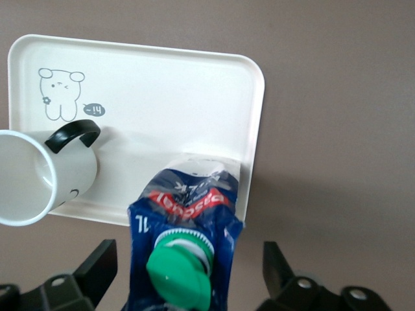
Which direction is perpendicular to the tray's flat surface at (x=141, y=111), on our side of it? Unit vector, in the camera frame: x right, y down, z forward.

(-0.09, 0.16, -0.98)

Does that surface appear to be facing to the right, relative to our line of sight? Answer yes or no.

No.

